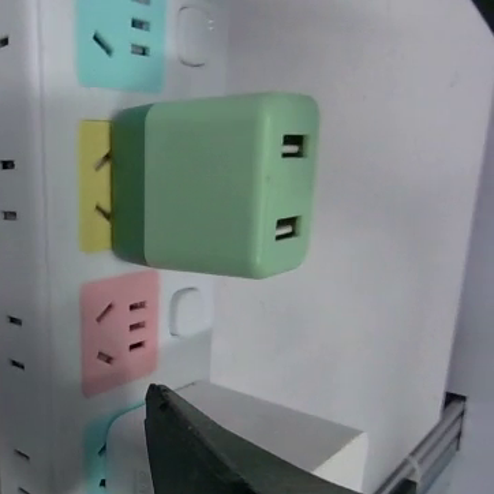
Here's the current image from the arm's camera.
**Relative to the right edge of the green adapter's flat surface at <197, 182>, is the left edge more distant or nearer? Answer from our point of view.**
More distant.

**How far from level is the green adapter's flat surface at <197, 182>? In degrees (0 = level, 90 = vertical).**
81 degrees.

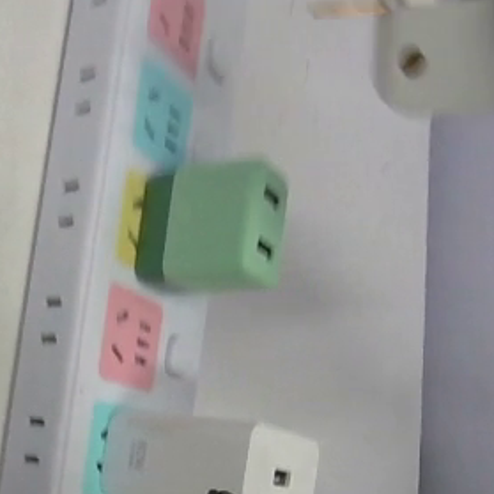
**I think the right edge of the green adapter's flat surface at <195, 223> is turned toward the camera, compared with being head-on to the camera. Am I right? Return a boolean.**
True

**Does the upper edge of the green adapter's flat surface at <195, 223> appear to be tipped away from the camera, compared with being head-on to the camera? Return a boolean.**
True

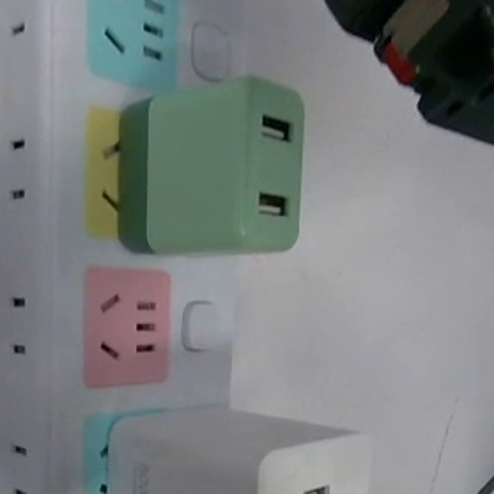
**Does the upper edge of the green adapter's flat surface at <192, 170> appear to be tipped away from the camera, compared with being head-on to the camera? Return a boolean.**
True

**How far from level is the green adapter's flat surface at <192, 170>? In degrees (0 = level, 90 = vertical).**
86 degrees.

